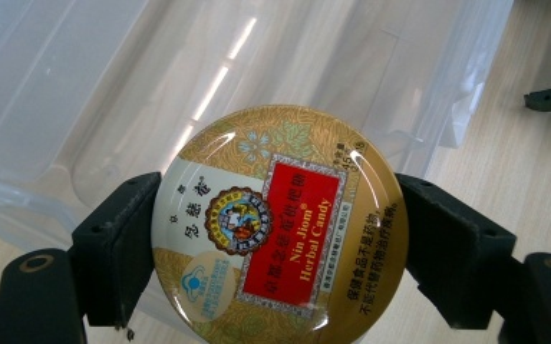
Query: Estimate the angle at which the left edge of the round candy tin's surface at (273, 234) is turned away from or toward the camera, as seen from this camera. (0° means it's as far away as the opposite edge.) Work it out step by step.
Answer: Normal (right, down, forward): x=0.07, y=-0.03, z=-1.00
Result: 3 degrees toward the camera
